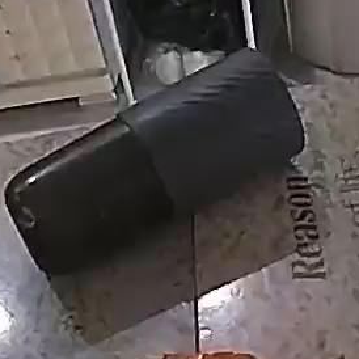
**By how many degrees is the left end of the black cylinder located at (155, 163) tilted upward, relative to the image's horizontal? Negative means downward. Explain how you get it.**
Ends: left (22, 238); right (290, 93)
Result: -28

